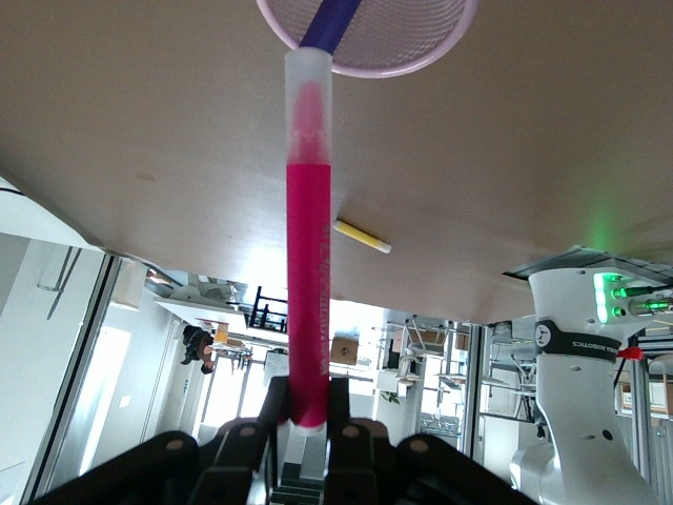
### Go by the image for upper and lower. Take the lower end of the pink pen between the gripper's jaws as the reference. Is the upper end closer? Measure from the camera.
Yep.

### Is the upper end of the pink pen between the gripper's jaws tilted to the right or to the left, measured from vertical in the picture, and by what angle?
1° to the left.

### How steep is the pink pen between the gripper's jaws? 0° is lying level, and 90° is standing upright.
62°.

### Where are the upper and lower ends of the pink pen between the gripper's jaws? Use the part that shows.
column 306, row 47 and column 310, row 434

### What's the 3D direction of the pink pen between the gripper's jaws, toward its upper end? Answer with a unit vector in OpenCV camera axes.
(0.00, -0.99, -0.16)

